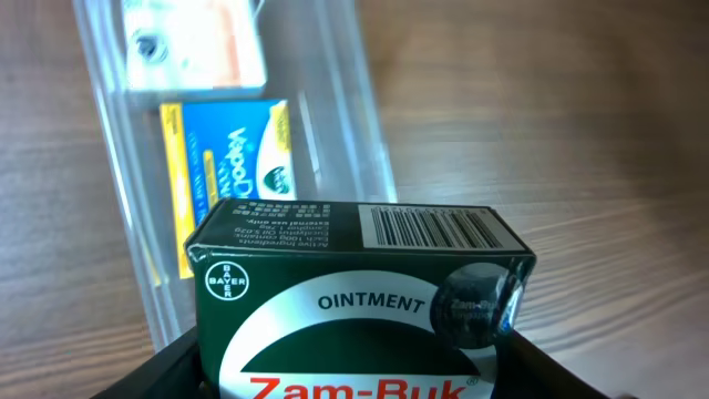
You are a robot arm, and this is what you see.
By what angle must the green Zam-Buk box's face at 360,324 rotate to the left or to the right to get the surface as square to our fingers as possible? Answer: turn it left by 4°
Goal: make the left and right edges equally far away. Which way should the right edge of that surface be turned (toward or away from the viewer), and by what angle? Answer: turn it toward the viewer by 5°
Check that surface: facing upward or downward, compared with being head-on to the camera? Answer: down
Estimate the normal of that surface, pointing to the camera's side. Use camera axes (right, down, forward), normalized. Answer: x=0.06, y=0.30, z=-0.95
